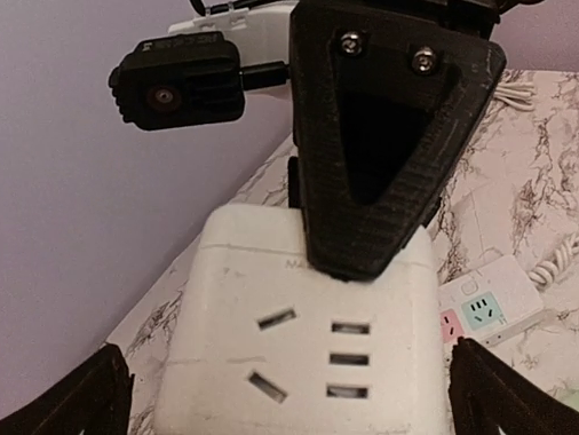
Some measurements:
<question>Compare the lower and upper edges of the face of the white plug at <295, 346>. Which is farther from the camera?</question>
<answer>the upper edge</answer>
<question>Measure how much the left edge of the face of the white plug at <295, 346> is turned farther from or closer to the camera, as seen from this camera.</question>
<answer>closer to the camera by 1 deg</answer>
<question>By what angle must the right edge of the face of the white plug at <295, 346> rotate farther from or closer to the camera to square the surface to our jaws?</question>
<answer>0 deg</answer>
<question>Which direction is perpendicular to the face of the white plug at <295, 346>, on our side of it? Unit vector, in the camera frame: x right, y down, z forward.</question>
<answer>x=-0.01, y=-0.54, z=-0.84</answer>
